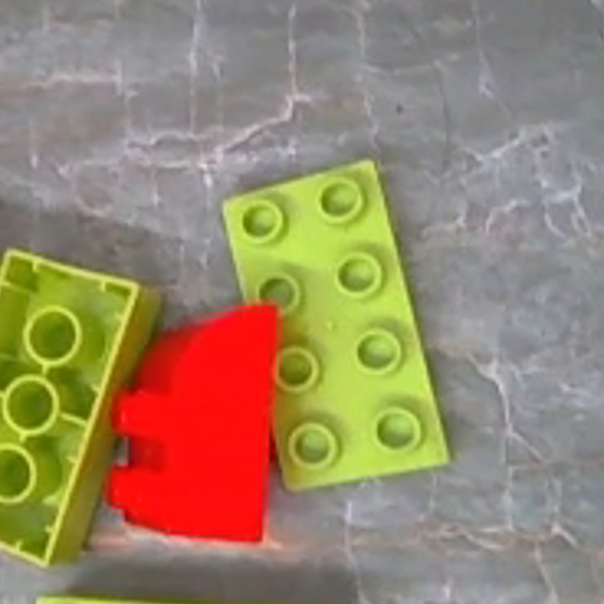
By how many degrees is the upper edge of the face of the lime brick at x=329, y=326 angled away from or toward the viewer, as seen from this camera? 7 degrees away
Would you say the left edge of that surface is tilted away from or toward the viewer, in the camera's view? away
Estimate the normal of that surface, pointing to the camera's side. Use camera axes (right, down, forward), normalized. x=-0.16, y=-0.14, z=-0.98
